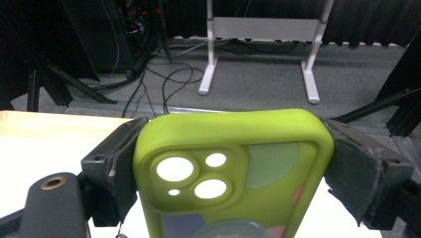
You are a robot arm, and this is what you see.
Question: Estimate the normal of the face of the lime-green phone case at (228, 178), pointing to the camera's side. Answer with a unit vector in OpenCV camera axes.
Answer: (0.12, 0.50, -0.86)

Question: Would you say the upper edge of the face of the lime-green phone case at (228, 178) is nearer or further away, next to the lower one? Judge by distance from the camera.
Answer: nearer

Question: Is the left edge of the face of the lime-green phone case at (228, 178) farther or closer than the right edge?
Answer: closer

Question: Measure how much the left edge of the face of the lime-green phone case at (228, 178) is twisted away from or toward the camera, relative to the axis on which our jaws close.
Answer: 6 degrees toward the camera

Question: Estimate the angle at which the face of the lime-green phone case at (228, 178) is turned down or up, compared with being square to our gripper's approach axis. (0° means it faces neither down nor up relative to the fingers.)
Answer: 12 degrees down

